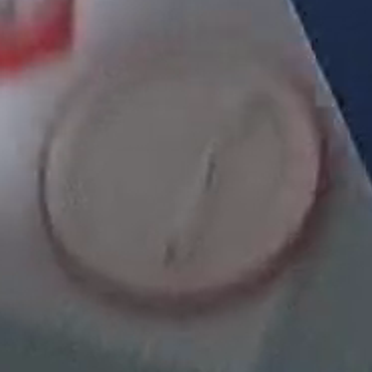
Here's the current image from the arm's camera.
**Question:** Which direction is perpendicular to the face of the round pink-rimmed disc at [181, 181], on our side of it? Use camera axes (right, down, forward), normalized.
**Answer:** (-0.19, -0.25, -0.95)

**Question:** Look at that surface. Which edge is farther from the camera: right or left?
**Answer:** left

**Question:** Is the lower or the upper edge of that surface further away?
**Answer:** upper

